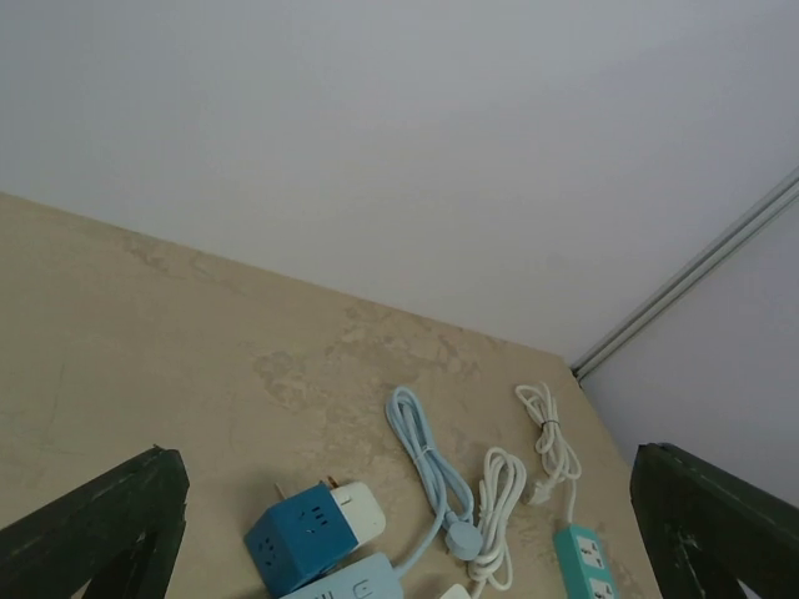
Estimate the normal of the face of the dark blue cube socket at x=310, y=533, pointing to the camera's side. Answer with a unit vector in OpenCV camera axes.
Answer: (0.52, -0.67, -0.53)
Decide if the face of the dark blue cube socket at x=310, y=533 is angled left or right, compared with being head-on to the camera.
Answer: Right.
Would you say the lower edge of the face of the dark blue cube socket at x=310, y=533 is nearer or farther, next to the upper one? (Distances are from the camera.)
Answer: Nearer.
